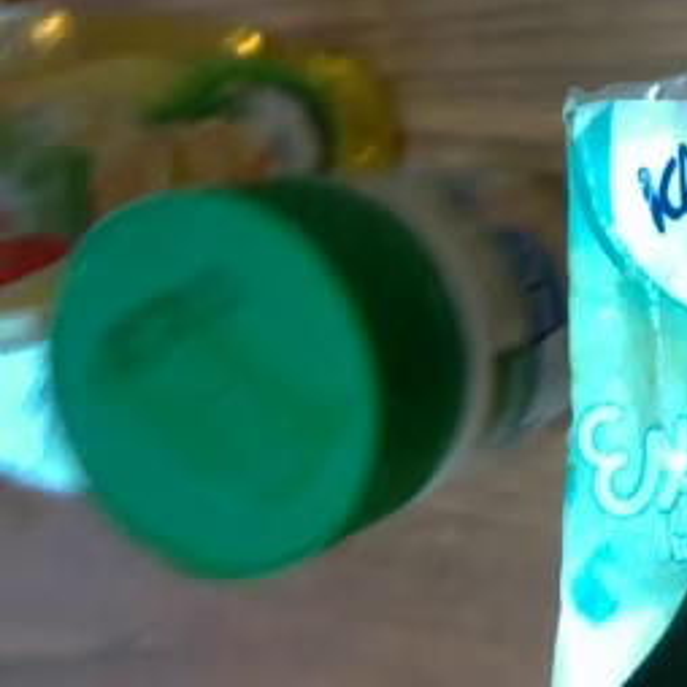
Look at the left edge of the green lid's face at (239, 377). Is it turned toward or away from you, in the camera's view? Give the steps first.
Normal (right, down, forward): x=-0.65, y=0.22, z=-0.72
Result: away
